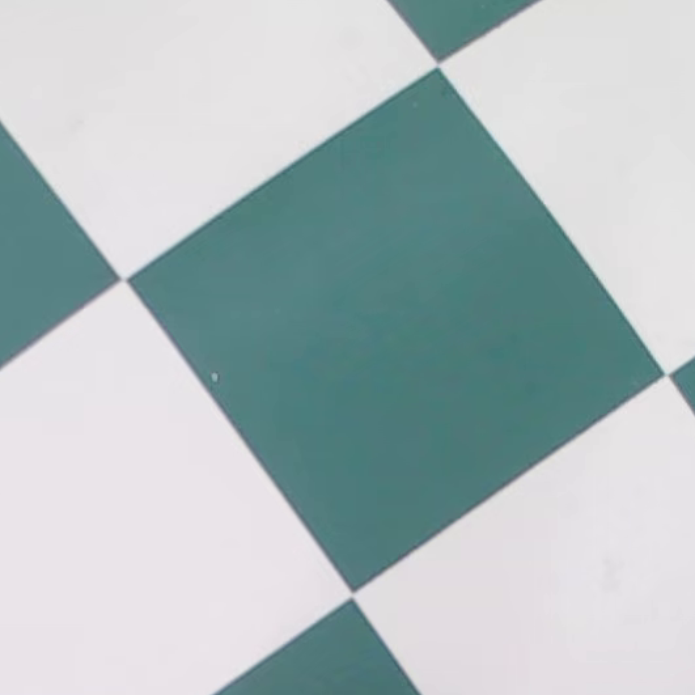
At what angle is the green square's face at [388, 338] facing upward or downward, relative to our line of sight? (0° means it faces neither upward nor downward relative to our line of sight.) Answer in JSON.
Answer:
{"direction": "up", "degrees": 4}
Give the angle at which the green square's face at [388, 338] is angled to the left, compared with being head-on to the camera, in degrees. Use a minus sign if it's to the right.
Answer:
-2
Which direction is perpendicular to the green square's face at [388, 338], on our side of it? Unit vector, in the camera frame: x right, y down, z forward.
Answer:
(0.00, -0.06, -1.00)
